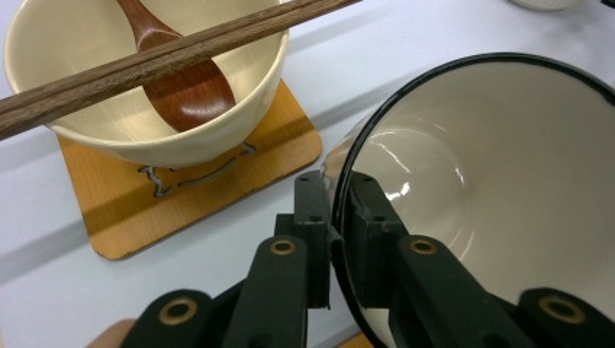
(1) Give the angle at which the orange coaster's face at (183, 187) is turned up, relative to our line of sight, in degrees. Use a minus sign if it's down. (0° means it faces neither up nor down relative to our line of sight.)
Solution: 21
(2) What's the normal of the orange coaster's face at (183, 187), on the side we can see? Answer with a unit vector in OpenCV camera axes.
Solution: [0.04, -0.38, -0.92]
